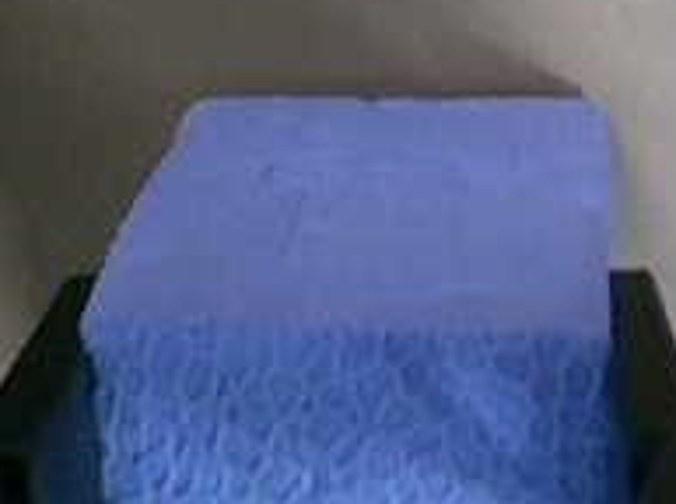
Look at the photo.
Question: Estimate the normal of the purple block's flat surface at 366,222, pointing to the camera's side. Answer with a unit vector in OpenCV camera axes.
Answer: (-0.01, -0.87, -0.50)

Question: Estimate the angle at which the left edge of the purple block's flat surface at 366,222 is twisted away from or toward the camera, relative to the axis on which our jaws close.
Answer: 2 degrees toward the camera.

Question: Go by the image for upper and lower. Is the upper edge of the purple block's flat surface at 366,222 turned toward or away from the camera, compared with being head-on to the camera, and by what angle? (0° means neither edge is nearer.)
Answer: 61 degrees away from the camera.

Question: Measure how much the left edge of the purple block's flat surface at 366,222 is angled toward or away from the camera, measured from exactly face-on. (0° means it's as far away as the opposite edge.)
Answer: 1 degree away from the camera.

